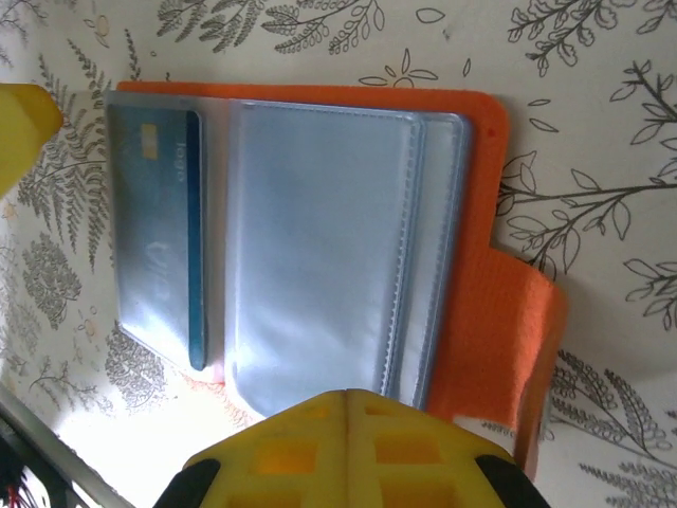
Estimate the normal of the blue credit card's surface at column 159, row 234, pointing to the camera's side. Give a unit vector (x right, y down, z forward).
x=-0.58, y=0.20, z=-0.79
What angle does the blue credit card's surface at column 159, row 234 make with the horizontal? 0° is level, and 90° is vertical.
1 deg.
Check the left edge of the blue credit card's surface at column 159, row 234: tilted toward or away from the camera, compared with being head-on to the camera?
Away from the camera.
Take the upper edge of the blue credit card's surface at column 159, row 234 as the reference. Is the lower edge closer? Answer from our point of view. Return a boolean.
False
